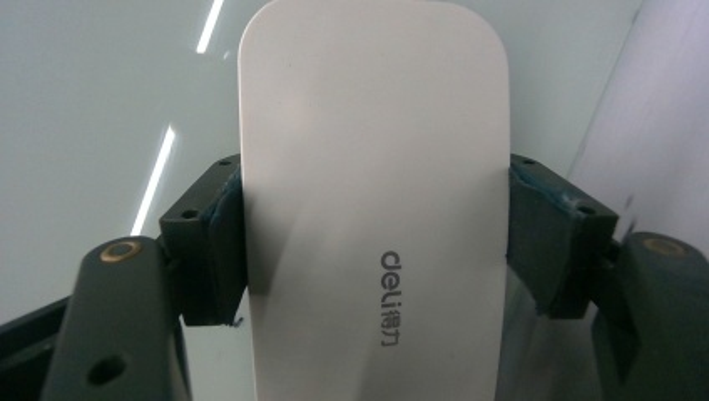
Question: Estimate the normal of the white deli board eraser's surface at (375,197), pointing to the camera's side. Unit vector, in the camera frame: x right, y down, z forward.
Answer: x=0.08, y=0.11, z=-0.99

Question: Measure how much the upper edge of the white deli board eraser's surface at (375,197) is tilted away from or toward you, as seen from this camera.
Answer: 6 deg toward

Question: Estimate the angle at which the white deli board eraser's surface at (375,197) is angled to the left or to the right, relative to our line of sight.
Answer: 8 deg right

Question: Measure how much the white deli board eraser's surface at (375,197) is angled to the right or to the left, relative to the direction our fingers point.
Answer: 5 deg right

